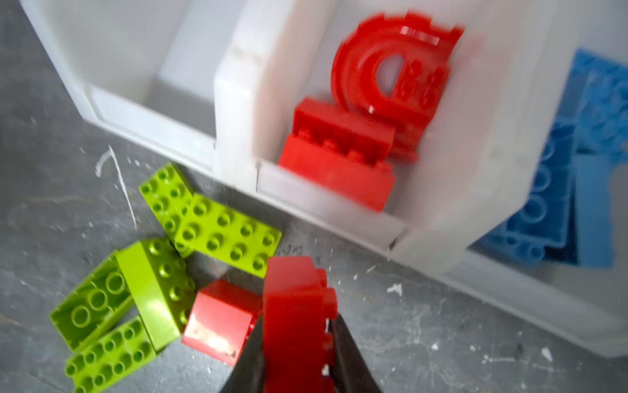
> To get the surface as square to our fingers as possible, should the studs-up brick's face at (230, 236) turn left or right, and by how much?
turn it left by 8 deg
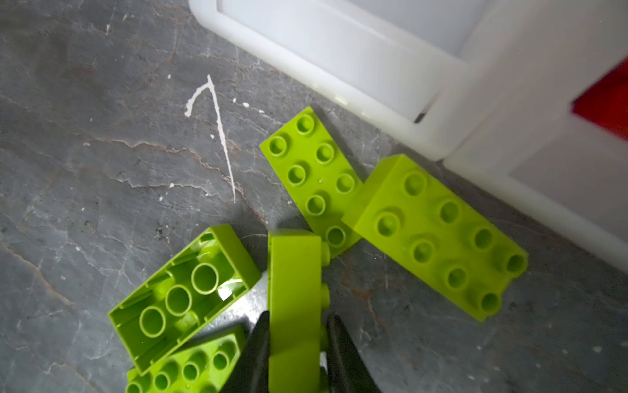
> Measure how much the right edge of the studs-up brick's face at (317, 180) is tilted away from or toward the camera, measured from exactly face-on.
toward by 3 deg
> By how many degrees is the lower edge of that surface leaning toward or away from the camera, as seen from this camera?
toward by 7 deg
